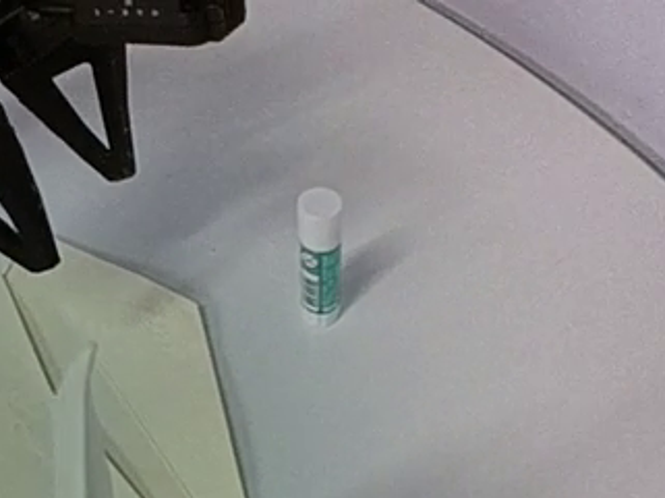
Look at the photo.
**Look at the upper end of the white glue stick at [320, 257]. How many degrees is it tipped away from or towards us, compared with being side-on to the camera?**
towards us by 49 degrees

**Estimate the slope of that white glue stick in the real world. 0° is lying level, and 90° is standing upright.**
89 degrees

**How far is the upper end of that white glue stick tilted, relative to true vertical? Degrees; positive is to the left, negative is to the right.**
1

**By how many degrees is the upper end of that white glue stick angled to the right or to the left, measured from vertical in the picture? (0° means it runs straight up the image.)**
to the left by 1 degree

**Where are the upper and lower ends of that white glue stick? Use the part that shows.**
[318, 187] and [320, 326]

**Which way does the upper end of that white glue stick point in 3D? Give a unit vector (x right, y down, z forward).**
(0.02, -0.68, -0.74)

